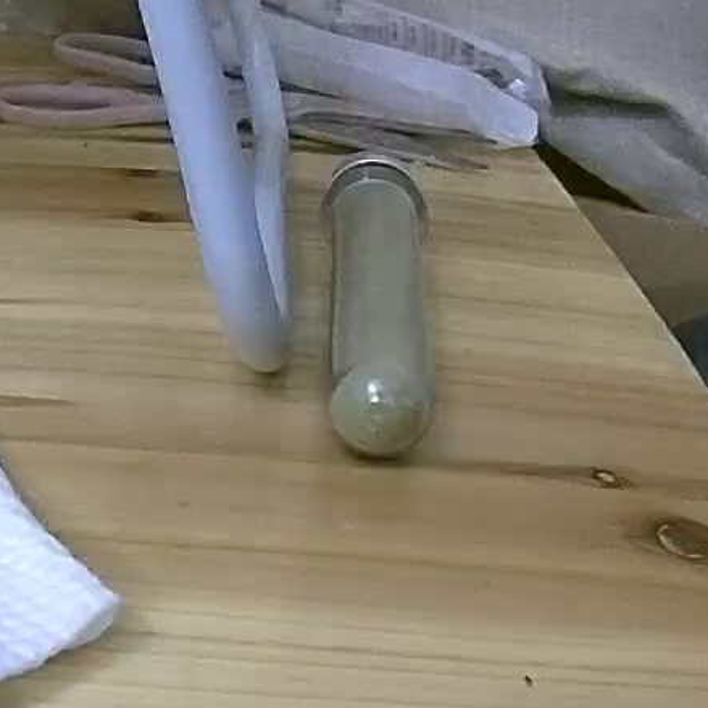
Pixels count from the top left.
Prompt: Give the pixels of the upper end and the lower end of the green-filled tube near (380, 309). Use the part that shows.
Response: (375, 157) and (382, 461)

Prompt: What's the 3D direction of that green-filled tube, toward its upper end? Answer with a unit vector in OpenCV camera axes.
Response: (0.02, -0.51, 0.86)

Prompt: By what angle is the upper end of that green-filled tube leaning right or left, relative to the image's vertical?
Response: Left by 1 degree.

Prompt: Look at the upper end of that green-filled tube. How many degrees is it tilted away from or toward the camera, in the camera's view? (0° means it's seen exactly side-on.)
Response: Away by 64 degrees.

